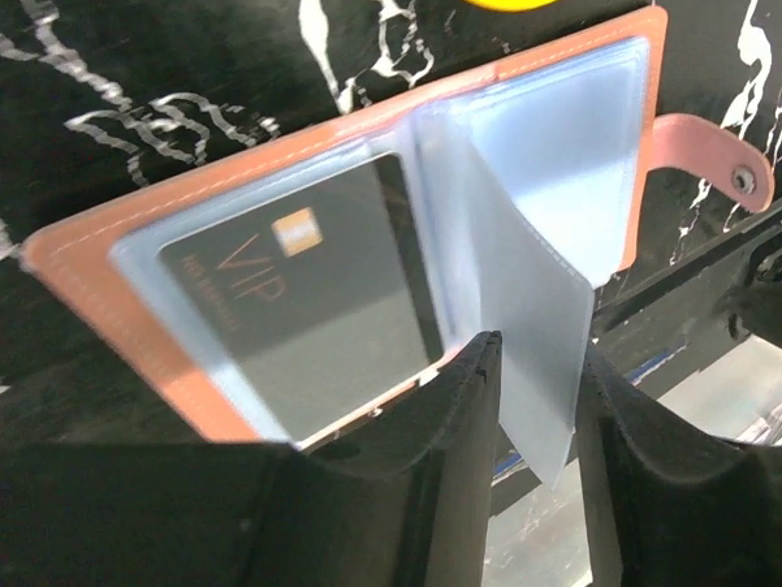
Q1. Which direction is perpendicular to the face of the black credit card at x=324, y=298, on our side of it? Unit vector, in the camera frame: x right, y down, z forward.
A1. (0.42, 0.61, -0.67)

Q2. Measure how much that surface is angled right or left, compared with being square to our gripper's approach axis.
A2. 36 deg right

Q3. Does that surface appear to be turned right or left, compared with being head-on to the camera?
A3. right

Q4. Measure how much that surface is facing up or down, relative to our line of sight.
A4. 41 deg down

